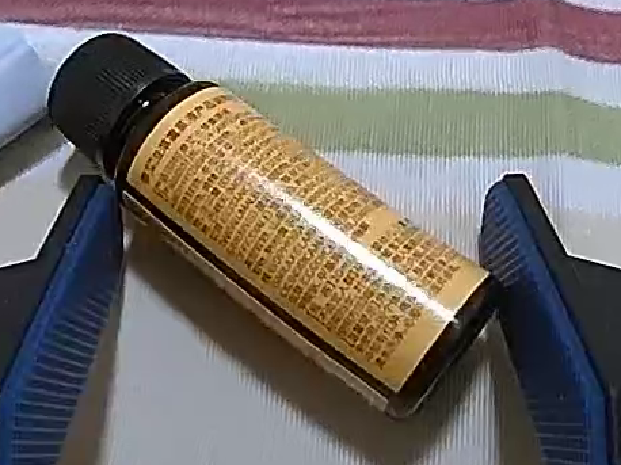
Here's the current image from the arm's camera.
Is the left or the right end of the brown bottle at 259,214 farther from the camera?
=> left
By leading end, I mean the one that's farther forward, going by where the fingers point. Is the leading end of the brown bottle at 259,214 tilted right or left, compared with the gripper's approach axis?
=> left
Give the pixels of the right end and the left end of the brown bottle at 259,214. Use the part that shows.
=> 451,368 and 74,50
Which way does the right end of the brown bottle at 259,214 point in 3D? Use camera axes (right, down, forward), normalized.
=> x=0.75, y=0.62, z=-0.25
